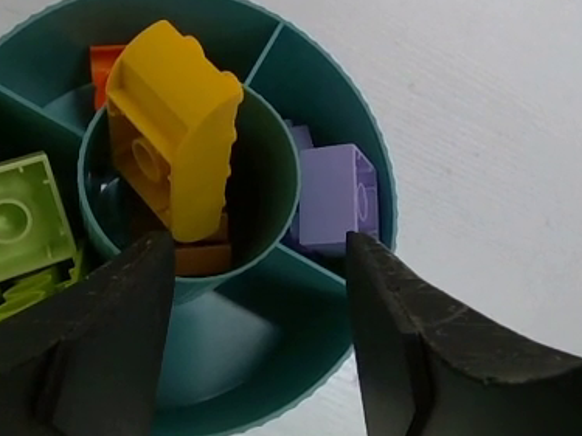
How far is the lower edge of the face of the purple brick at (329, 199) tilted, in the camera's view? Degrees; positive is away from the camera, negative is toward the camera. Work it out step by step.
Normal (right, down, forward): (-0.25, -0.16, -0.96)
Result: -11
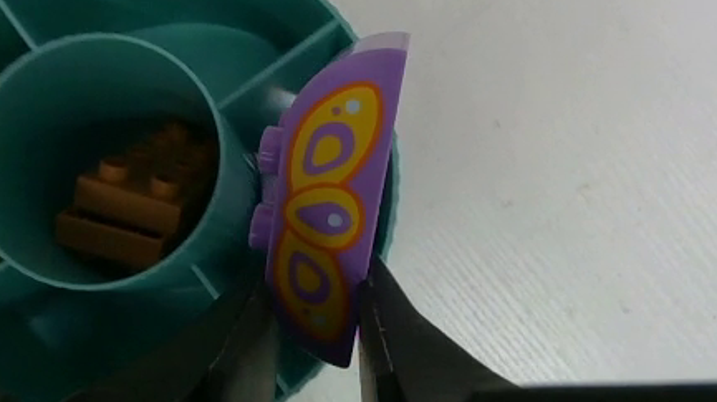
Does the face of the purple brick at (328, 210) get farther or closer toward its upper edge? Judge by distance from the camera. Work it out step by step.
Normal (right, down, forward): (-0.15, 0.25, -0.95)
Result: closer
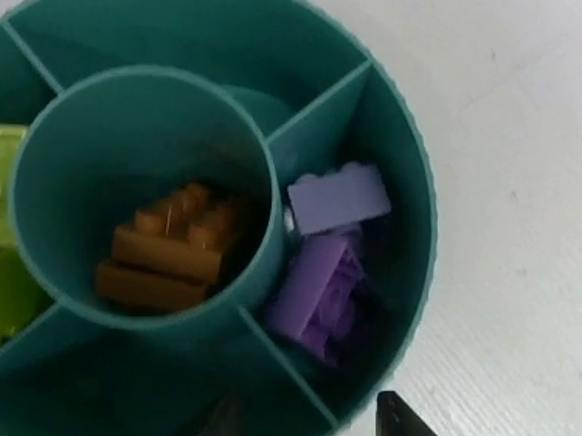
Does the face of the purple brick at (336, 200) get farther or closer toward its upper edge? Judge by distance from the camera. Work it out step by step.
Normal (right, down, forward): (0.14, -0.38, -0.91)
Result: farther
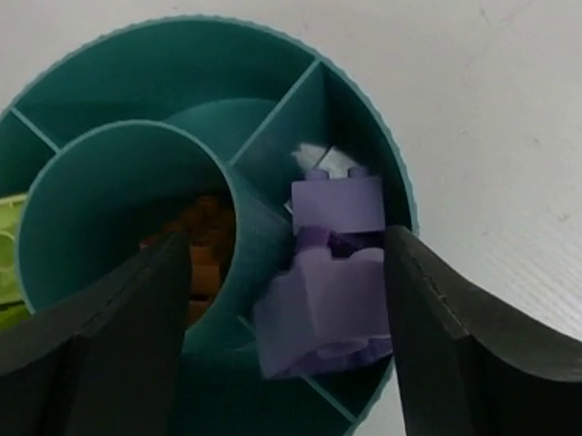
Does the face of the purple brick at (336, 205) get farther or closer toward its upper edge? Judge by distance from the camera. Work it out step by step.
Normal (right, down, forward): (0.01, -0.17, -0.99)
Result: farther
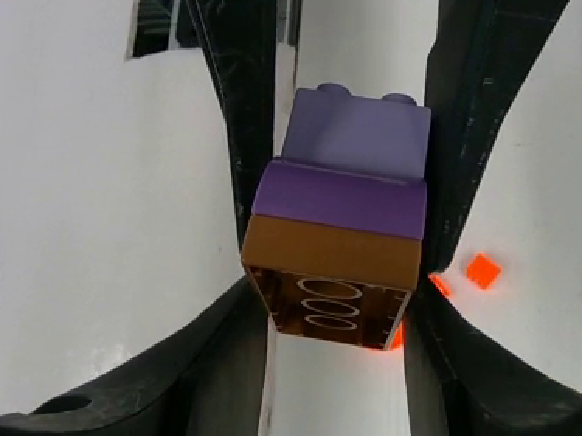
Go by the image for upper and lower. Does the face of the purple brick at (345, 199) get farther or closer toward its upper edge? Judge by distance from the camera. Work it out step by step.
Normal (right, down, forward): (0.06, -0.69, -0.72)
Result: farther
